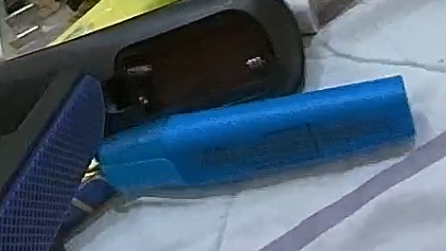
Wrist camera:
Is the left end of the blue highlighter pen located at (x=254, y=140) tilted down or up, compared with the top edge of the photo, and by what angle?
11 degrees down
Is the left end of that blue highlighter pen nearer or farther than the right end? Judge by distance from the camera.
Farther
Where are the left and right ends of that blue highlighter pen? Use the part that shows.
(x=99, y=166) and (x=409, y=104)
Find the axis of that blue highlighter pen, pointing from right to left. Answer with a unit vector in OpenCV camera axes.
[-0.94, 0.20, 0.27]
